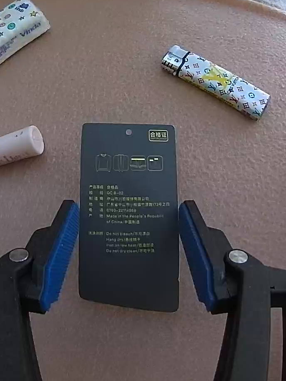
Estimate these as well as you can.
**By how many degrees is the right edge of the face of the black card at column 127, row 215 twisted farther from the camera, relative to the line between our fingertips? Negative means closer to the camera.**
-3

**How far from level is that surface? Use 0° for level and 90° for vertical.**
9°

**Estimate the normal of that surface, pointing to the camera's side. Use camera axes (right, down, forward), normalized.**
x=0.01, y=-0.09, z=-1.00

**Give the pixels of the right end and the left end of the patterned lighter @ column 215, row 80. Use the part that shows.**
column 264, row 110 and column 164, row 54

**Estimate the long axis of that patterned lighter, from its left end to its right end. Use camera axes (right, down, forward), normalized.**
x=0.78, y=0.59, z=-0.20

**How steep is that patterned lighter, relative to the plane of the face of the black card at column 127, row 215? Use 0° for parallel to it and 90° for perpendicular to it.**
9°

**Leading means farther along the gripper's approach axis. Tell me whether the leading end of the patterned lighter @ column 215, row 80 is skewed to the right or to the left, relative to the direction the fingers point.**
Left

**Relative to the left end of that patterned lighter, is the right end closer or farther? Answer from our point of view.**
Closer

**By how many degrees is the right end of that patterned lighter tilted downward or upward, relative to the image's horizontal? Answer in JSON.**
{"direction": "down", "degrees": 29}

